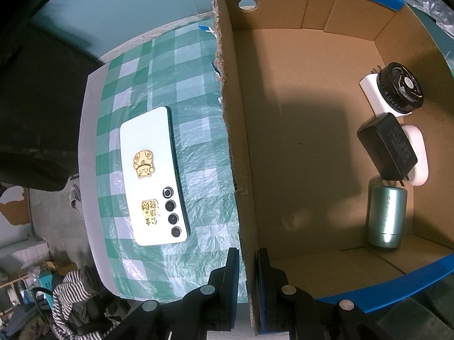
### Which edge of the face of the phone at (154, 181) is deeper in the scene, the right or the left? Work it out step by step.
Normal (right, down, forward): x=-0.16, y=-0.08, z=-0.98
Result: the left edge

